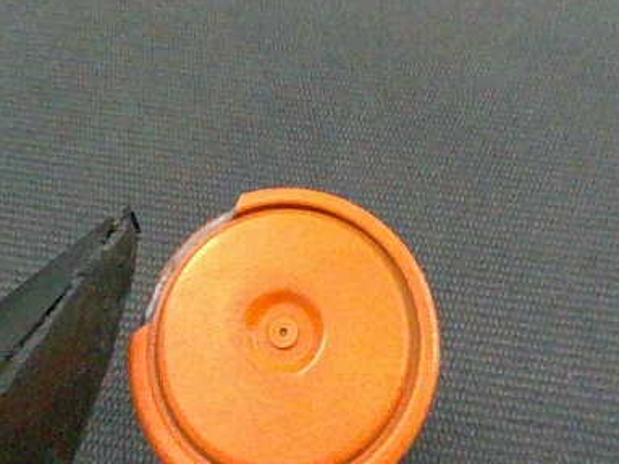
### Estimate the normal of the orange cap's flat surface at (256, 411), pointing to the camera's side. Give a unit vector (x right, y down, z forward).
x=-0.01, y=-0.35, z=-0.94

